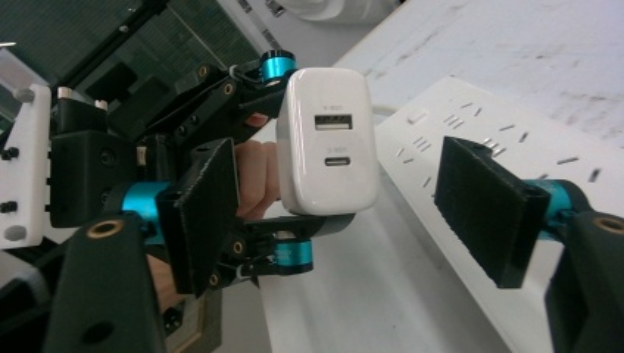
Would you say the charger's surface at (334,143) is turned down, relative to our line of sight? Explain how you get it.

Normal (right, down, forward): x=0.16, y=-0.14, z=-0.98
Result: no

